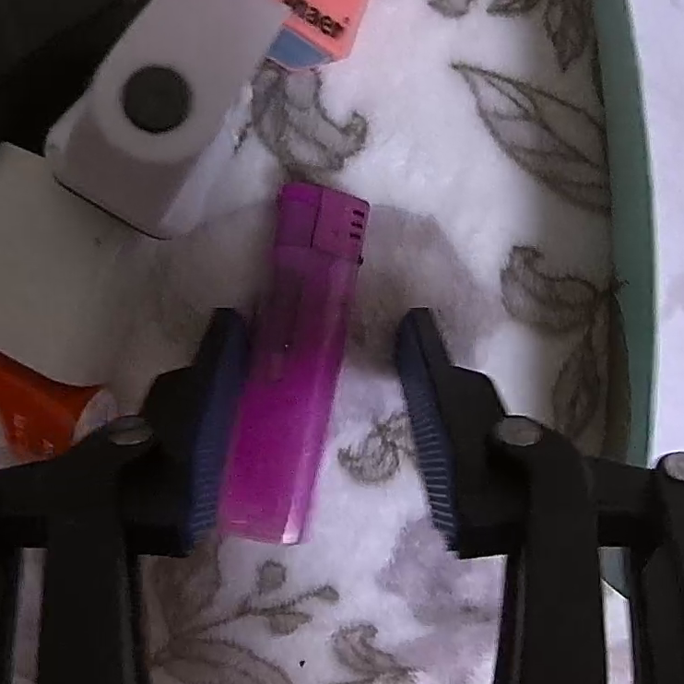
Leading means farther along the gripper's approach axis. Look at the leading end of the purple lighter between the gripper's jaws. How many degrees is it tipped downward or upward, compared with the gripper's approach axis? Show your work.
Ends: upper (328, 187); lower (257, 540)
Axis, lower to upper (right, down, forward): x=0.18, y=-0.98, z=-0.01
Fingers: x=-0.05, y=-0.52, z=0.85
Result: up by 60 deg
